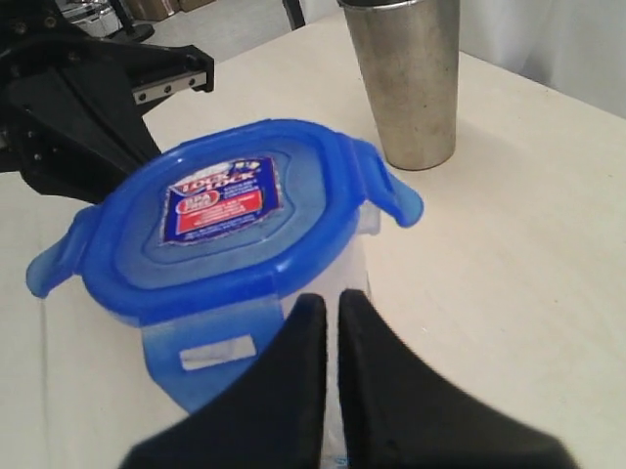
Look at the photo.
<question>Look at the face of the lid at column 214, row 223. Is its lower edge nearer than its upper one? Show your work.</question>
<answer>Normal (right, down, forward): [-0.24, -0.72, -0.65]
Result: Yes</answer>
